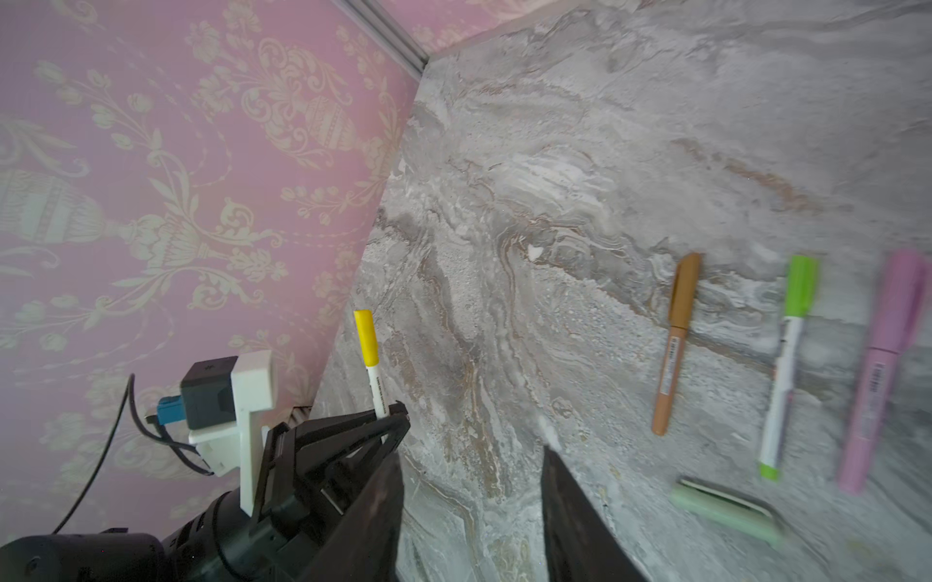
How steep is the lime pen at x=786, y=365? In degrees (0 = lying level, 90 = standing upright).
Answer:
1 deg
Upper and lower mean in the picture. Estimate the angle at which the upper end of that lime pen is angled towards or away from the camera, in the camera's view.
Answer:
5 deg away from the camera
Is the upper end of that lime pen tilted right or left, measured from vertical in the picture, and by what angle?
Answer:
11 deg right
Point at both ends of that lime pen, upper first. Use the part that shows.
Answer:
x=807, y=255 and x=764, y=476
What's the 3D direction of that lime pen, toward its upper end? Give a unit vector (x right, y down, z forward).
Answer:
[0.28, -0.96, 0.05]
